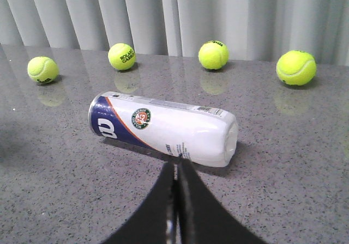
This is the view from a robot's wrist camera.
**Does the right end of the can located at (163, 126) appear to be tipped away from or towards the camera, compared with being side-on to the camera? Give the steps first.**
Ends: right (236, 143); left (89, 110)
Axis, left to right (right, down, forward): [0.88, 0.19, -0.44]
Result: towards the camera

